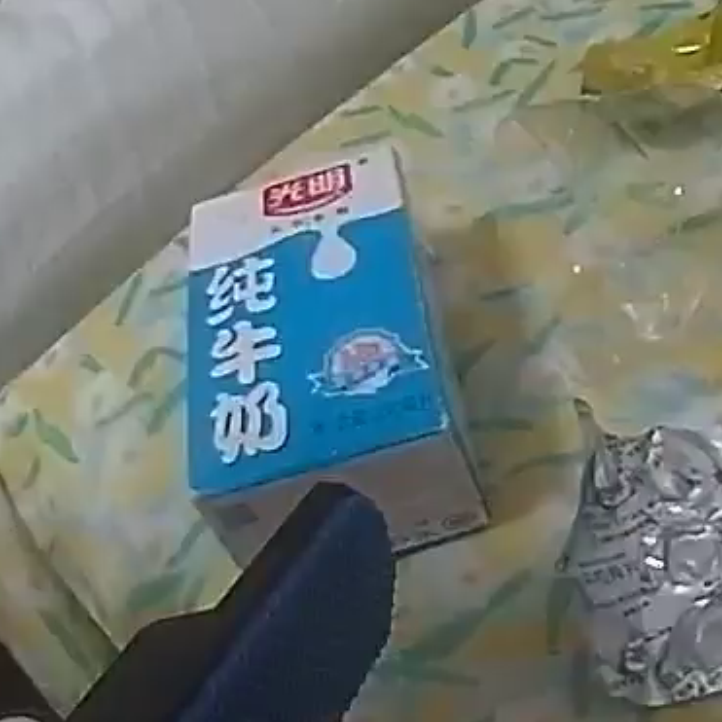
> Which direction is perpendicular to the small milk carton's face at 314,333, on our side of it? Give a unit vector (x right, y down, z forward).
x=-0.30, y=-0.65, z=-0.70
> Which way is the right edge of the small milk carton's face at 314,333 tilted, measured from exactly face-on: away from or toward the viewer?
toward
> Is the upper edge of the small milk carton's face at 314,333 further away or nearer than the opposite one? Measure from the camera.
further away
